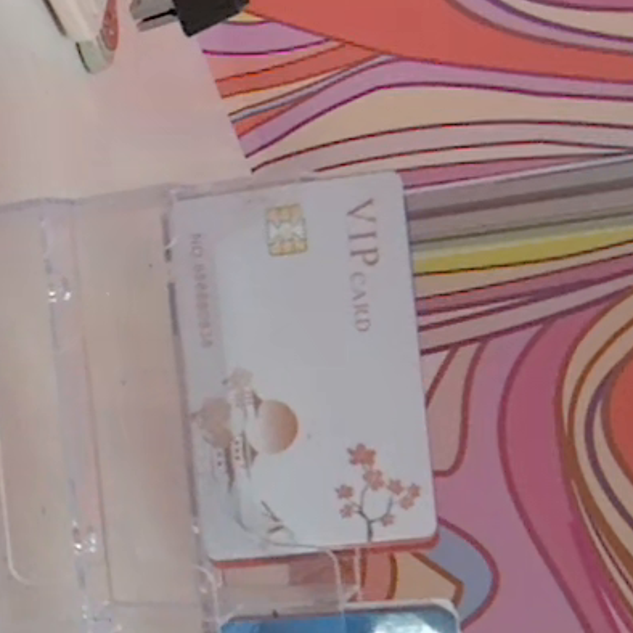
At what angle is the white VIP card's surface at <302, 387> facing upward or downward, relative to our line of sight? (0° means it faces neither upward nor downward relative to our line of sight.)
1 degree upward
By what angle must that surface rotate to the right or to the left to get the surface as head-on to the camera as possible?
Turn it 27 degrees to the left
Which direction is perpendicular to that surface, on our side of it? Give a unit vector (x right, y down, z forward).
x=0.46, y=-0.06, z=-0.88
